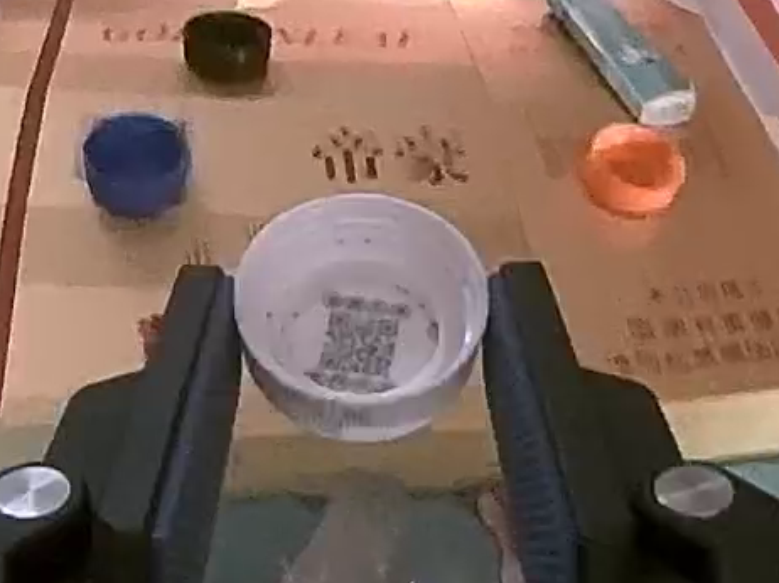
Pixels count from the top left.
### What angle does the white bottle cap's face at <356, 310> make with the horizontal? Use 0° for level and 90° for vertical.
22°

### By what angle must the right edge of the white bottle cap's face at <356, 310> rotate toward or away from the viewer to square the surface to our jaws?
turn it toward the viewer by 5°

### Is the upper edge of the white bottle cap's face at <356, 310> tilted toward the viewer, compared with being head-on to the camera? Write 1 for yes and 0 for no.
0

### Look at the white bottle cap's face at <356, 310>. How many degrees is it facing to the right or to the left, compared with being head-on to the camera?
to the right by 5°

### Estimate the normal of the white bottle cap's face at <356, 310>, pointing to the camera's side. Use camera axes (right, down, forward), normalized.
(0.12, -0.31, -0.94)

